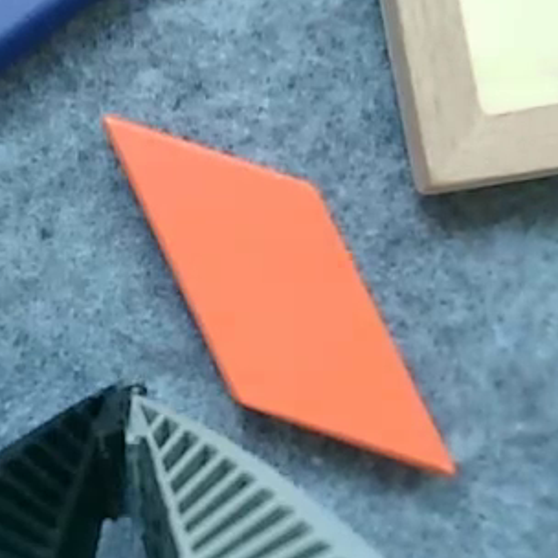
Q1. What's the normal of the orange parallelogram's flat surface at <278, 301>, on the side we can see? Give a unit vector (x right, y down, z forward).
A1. [0.09, -0.06, -0.99]

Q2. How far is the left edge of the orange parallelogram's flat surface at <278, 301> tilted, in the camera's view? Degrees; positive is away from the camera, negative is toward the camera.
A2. -5

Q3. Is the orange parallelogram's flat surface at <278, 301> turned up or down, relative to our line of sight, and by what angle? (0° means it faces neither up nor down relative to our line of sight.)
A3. Up by 2°

